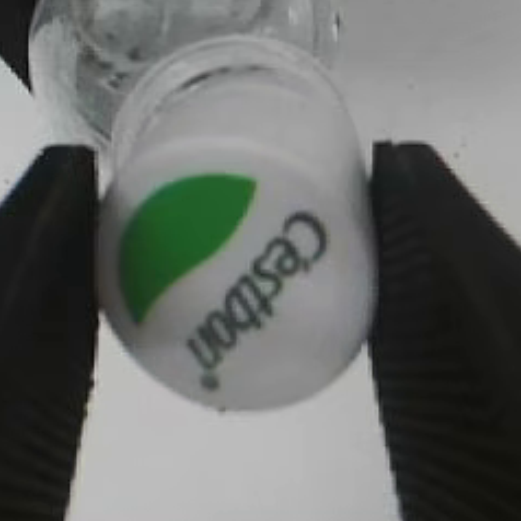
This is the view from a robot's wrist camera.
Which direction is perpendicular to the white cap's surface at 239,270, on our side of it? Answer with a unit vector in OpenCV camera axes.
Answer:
[-0.12, 0.36, -0.92]
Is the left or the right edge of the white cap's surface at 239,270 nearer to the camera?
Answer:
Right.
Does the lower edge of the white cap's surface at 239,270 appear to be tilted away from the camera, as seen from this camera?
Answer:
Yep.
